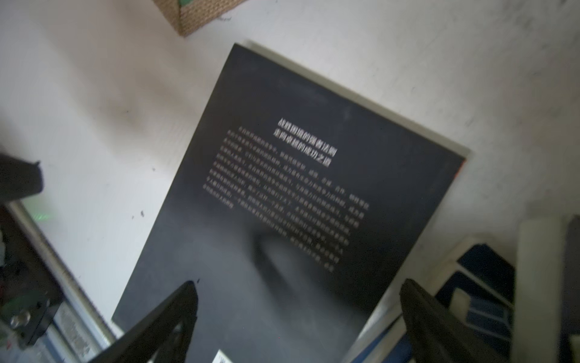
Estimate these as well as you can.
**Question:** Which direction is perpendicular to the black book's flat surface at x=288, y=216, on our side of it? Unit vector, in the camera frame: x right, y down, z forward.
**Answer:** x=-0.28, y=0.01, z=-0.96

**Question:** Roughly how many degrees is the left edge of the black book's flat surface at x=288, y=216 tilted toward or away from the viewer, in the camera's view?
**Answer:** 17° away from the viewer.

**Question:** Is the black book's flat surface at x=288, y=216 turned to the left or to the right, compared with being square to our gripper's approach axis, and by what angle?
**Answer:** 16° to the left.

